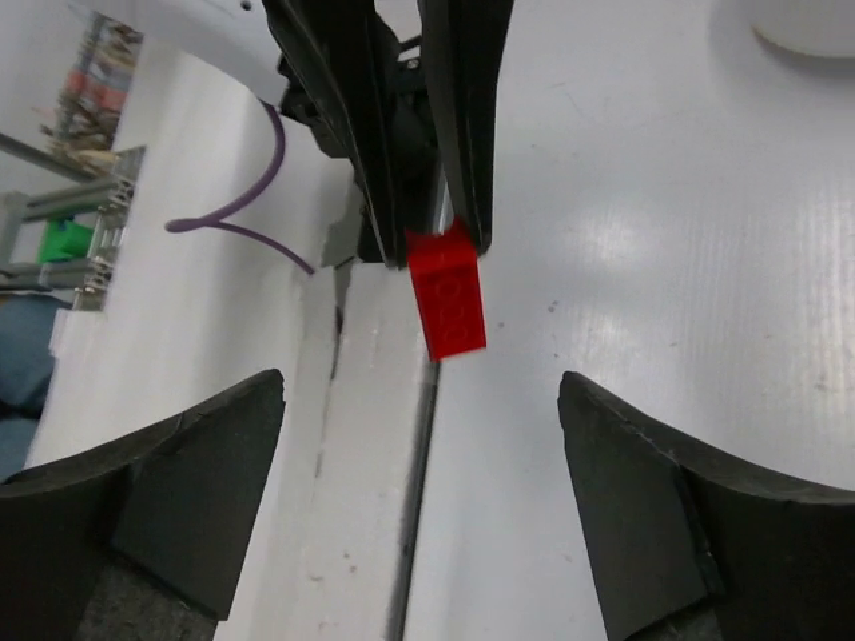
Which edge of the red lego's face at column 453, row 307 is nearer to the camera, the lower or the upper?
the upper edge
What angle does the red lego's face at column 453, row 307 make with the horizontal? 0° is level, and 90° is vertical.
70 degrees
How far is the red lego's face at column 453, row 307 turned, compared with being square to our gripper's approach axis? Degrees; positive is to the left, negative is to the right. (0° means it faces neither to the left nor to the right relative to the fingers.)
-11
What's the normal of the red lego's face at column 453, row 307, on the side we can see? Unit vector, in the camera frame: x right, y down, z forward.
[0.17, 0.68, -0.72]
